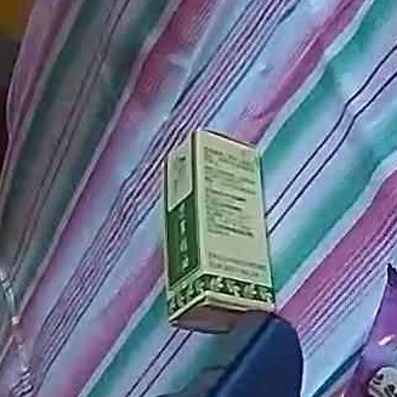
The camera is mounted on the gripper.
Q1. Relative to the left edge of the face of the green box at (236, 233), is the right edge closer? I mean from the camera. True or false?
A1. false

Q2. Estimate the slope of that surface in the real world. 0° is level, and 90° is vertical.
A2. 87°

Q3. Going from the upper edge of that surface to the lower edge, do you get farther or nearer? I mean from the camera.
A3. nearer

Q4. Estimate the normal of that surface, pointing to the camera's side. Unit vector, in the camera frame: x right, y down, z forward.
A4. (0.48, -0.44, -0.76)

